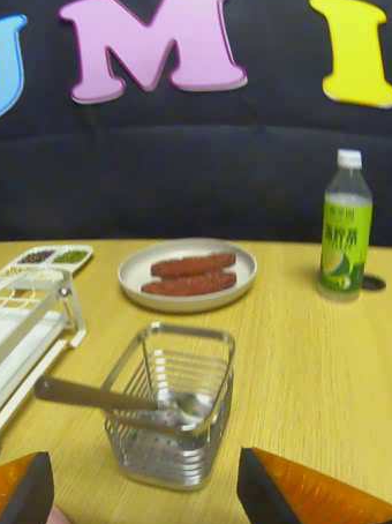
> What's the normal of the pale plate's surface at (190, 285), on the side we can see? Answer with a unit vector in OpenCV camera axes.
(-0.11, -0.87, -0.48)
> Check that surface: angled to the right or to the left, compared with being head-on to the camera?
left
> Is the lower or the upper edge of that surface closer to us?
lower
